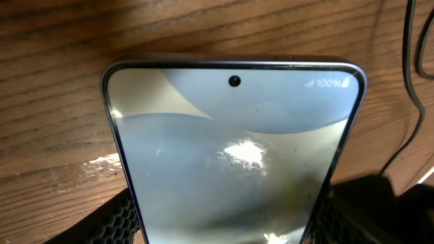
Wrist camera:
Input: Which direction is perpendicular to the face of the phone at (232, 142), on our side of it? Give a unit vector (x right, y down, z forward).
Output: x=0.00, y=0.48, z=-0.87
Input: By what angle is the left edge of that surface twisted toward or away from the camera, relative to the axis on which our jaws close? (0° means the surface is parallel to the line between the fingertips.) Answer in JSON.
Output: {"direction": "none", "degrees": 0}
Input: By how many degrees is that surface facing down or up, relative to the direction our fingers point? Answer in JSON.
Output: {"direction": "down", "degrees": 3}
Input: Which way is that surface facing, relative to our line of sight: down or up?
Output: Down.
